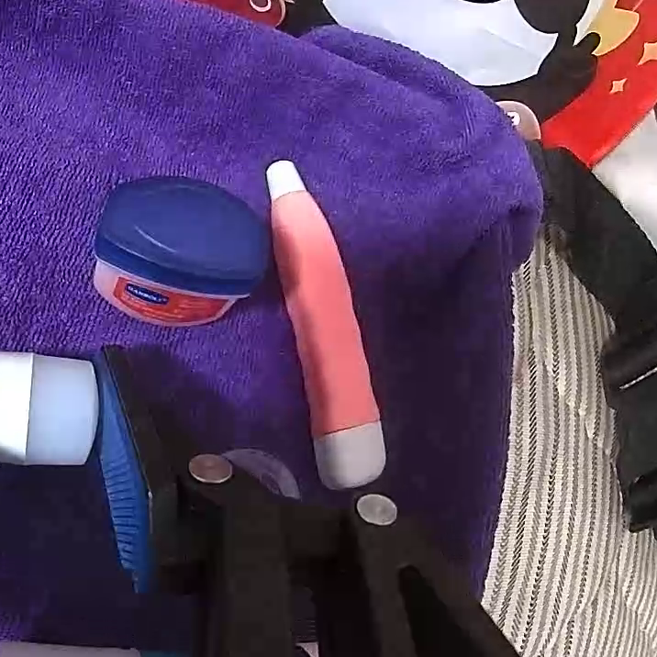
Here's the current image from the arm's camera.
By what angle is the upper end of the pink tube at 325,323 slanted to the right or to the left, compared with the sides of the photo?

14 degrees to the left

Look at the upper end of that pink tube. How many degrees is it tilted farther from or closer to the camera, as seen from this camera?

15 degrees farther from the camera

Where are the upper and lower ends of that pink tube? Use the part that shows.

277,162 and 357,487

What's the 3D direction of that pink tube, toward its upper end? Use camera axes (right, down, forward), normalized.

[-0.26, -0.94, 0.23]

